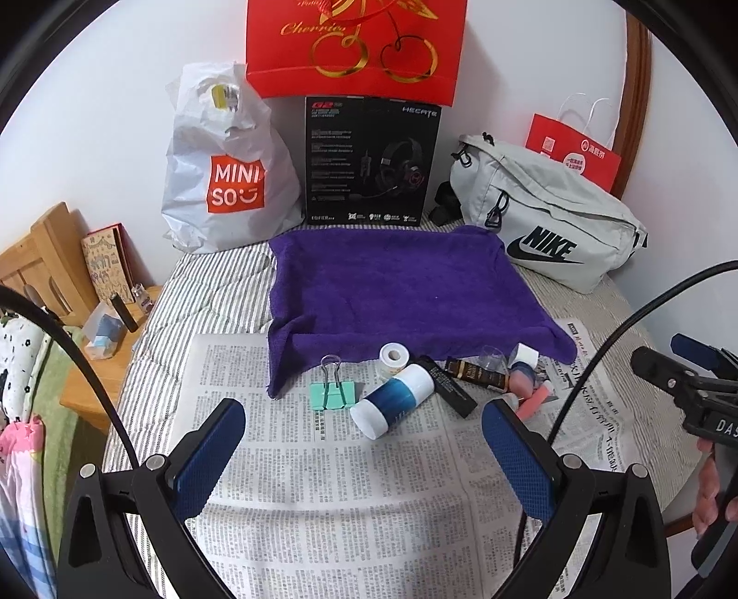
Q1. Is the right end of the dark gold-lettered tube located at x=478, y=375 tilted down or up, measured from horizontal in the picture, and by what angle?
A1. Down by 17°

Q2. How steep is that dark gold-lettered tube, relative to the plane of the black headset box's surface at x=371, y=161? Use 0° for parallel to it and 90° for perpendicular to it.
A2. 26°

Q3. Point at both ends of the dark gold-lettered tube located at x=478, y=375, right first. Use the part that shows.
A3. x=511, y=385 and x=444, y=365

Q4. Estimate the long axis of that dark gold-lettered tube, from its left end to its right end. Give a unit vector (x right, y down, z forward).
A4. (0.94, 0.28, -0.19)

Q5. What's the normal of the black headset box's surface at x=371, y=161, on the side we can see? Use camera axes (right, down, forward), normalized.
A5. (0.11, 0.70, -0.71)

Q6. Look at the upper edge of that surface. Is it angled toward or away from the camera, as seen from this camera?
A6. Toward the camera

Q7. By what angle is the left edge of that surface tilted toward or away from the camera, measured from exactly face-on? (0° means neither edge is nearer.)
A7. Toward the camera by 7°

